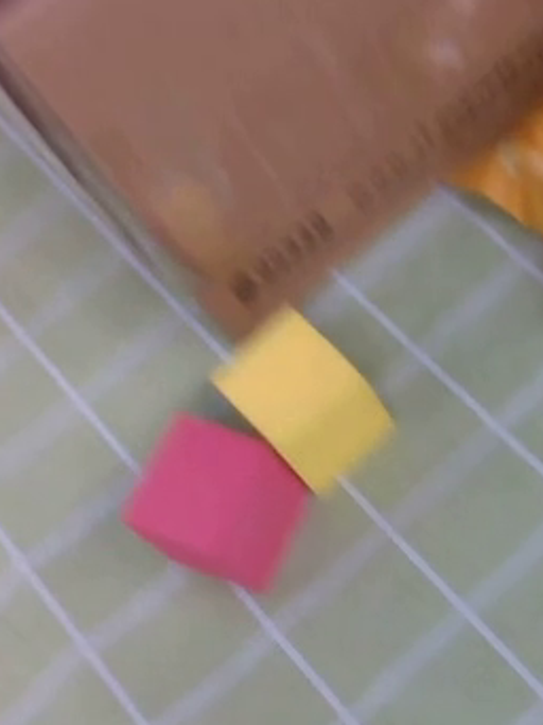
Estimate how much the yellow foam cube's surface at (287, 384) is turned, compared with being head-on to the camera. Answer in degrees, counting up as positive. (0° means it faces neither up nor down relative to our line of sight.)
29
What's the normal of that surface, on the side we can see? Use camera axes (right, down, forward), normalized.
[-0.38, -0.46, -0.80]
